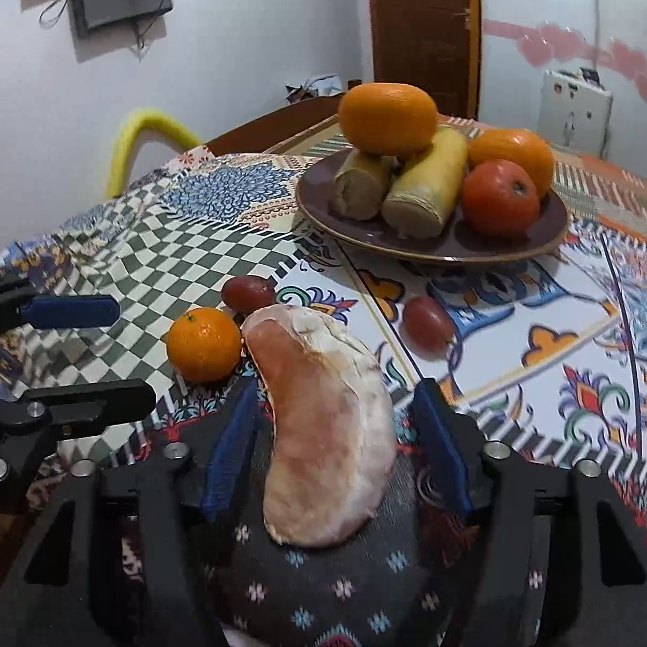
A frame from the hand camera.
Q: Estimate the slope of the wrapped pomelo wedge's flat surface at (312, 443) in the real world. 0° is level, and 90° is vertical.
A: 26°
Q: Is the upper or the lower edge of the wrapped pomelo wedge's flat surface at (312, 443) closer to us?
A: the lower edge
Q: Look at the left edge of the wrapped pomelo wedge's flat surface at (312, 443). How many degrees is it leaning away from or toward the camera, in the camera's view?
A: 30° away from the camera
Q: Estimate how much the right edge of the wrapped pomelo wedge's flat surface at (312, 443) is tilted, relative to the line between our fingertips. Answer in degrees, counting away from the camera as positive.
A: -27
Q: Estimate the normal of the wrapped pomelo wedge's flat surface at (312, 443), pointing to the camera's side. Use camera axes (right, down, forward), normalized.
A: x=-0.47, y=-0.46, z=-0.75
